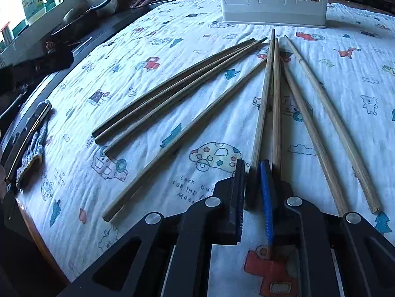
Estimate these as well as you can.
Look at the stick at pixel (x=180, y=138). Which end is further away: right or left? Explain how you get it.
Ends: left (x=103, y=219); right (x=265, y=61)
Axis, right to left (right, down, forward): [-0.68, 0.69, -0.26]
Result: Right

